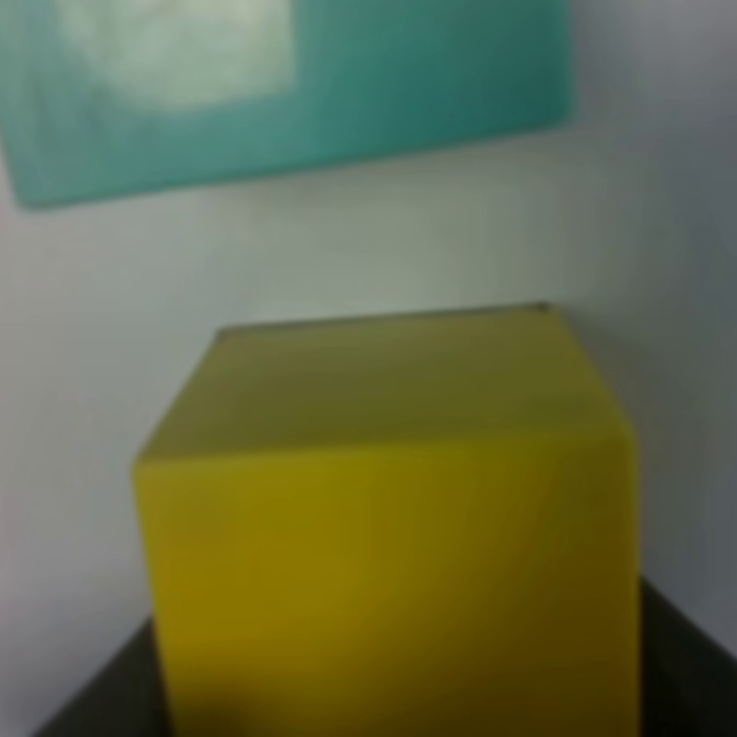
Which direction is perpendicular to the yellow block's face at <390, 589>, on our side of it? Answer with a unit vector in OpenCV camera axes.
(0.00, 0.30, -0.95)
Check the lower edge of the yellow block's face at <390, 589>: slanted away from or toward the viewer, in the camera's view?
away
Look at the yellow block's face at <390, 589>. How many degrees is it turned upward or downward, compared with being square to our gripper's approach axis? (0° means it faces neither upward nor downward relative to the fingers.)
up by 5°
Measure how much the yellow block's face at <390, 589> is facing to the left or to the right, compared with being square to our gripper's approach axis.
left by 2°
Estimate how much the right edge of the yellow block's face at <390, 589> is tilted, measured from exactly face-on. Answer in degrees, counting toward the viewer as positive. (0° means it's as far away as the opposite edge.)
-1
